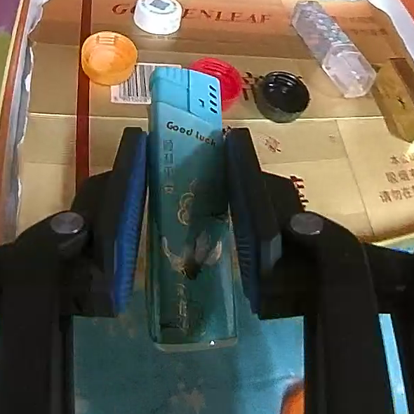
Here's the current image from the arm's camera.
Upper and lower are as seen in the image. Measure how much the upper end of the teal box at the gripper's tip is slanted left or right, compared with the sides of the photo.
1° left
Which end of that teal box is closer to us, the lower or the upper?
The lower end
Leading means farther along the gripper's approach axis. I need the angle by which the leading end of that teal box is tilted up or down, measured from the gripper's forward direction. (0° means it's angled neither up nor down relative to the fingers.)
40° up
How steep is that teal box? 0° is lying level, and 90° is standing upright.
13°
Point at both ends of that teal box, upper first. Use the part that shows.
(184, 67) and (190, 349)
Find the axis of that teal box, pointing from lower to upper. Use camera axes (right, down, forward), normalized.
x=-0.04, y=-0.98, z=0.19
